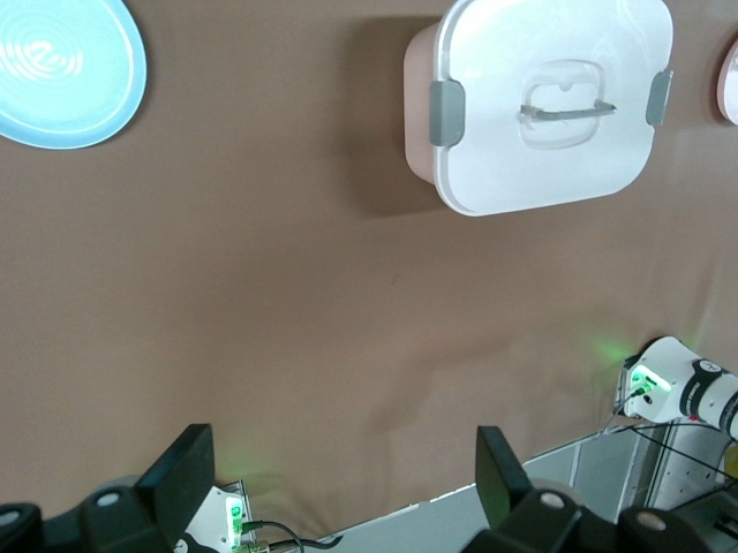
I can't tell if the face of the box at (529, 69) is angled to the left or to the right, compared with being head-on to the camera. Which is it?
To the right.

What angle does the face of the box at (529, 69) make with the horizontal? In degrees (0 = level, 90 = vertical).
1°.

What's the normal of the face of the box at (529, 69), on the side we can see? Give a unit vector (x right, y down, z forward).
x=0.37, y=0.35, z=-0.86

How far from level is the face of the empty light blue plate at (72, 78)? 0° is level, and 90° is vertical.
1°.

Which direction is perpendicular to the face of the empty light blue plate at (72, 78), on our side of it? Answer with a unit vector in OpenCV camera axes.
x=0.34, y=0.35, z=-0.87

